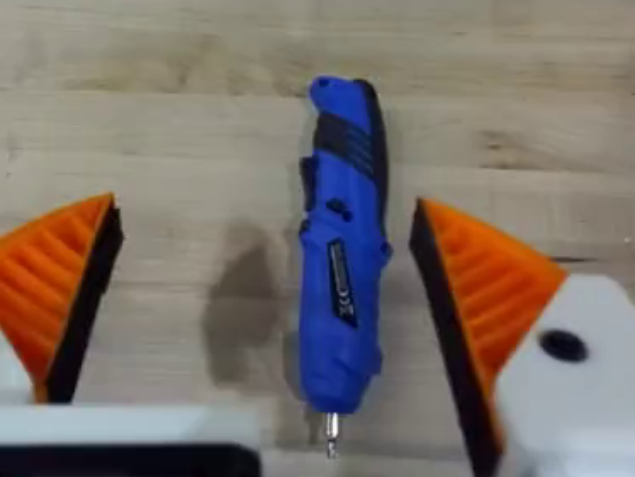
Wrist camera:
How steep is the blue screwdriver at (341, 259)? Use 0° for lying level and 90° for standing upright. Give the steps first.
Ends: upper (351, 77); lower (331, 457)
Axis, lower to upper (right, down, forward): (0.07, -0.98, 0.18)
Up: (0.05, -0.13, -0.99)
Result: 3°
